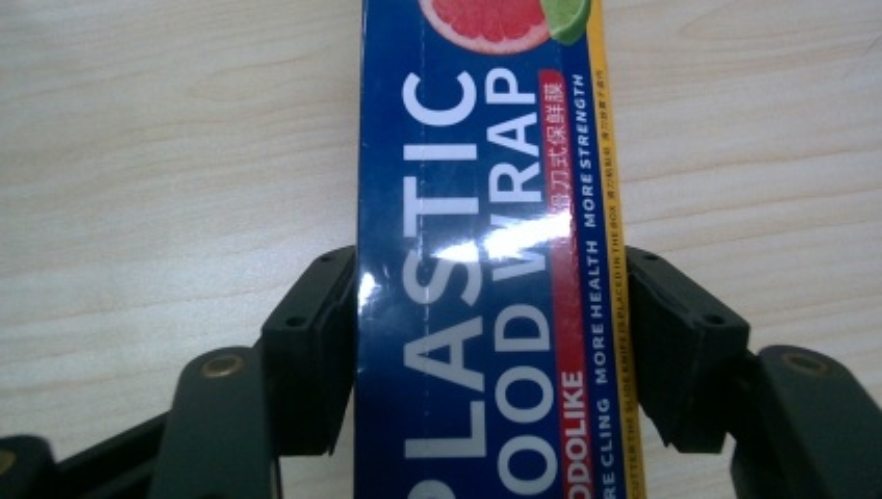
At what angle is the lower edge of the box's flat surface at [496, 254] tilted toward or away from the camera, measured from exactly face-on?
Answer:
9° toward.
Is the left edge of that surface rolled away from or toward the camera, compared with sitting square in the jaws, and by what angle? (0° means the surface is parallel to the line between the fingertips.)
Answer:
2° toward.
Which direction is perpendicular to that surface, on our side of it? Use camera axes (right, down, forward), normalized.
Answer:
(0.04, -0.17, -0.99)
